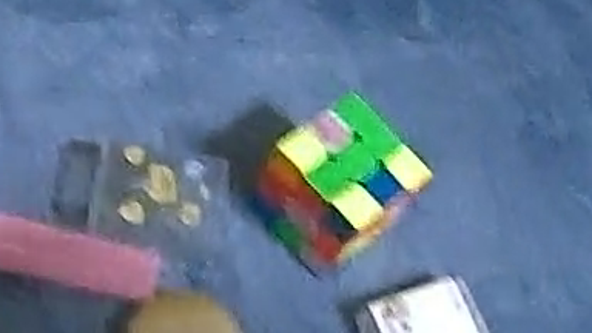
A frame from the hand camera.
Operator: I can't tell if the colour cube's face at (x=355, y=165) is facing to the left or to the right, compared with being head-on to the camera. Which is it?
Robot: right
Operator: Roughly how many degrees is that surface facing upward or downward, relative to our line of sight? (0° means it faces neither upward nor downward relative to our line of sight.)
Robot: up by 31 degrees
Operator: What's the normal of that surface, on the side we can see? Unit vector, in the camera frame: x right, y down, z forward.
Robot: [0.30, -0.48, -0.82]
